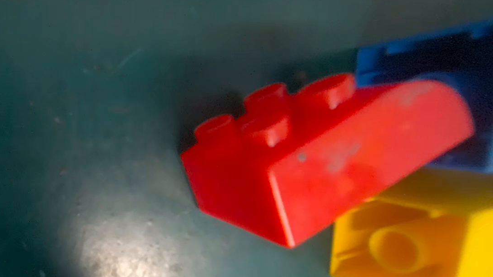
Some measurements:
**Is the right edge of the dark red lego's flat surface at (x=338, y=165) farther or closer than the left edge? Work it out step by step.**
Normal (right, down, forward): (0.62, 0.06, -0.78)
Result: farther

